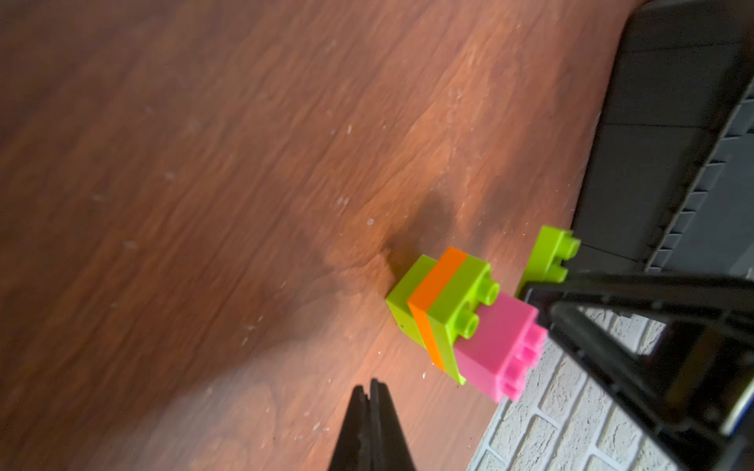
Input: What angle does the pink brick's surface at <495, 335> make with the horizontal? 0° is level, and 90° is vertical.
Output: 81°.
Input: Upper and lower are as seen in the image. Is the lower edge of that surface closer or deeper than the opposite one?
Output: Closer.
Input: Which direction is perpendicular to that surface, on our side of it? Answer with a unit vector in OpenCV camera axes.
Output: (-0.19, -0.65, -0.74)
